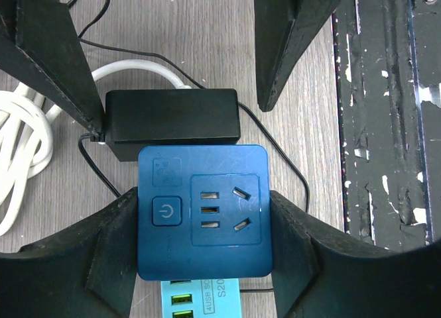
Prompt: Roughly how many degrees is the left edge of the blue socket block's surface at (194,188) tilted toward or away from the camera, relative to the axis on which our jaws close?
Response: toward the camera by 3°

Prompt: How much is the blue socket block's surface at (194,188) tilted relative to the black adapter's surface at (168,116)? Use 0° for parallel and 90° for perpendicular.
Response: 6°

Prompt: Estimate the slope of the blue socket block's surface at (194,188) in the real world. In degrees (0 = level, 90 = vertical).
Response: 6°

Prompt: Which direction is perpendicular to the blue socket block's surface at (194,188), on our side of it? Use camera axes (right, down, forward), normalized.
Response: [0.09, -0.17, -0.98]

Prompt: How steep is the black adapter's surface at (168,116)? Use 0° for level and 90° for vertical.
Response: 11°

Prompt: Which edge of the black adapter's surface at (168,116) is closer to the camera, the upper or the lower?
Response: the lower edge

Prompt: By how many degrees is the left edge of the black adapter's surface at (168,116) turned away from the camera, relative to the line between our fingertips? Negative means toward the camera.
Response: -6

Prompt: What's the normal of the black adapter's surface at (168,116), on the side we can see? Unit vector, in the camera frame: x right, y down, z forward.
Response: [0.14, -0.26, -0.96]

